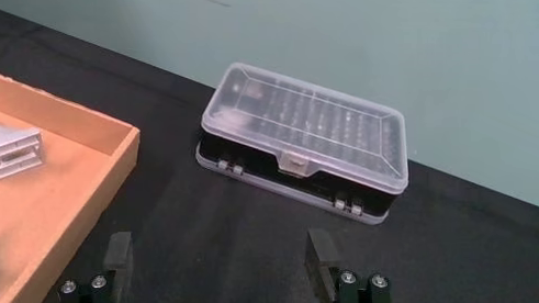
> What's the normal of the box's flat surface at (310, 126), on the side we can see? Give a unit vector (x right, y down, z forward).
[0.23, -0.67, -0.70]
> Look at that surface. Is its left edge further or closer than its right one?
closer
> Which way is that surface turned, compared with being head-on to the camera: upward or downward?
up
